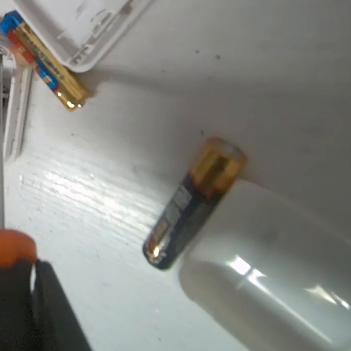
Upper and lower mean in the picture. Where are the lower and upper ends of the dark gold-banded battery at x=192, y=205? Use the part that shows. x=151, y=264 and x=233, y=145
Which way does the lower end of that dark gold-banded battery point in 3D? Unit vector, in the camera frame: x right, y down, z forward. x=-0.49, y=0.76, z=0.44
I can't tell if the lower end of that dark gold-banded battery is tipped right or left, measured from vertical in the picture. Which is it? Left
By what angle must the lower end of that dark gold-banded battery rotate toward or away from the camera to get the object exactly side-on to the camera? Turn it 29 deg toward the camera
